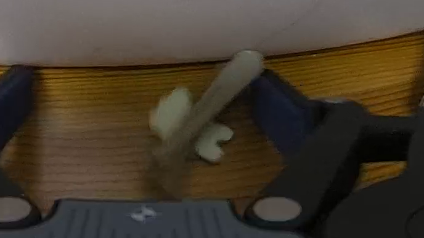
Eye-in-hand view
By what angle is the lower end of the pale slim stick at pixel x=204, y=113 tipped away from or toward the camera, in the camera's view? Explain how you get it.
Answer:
Ends: lower x=151, y=175; upper x=254, y=49
Axis, upper to lower (right, down, forward): (-0.62, 0.78, 0.04)
Result: 2 degrees away
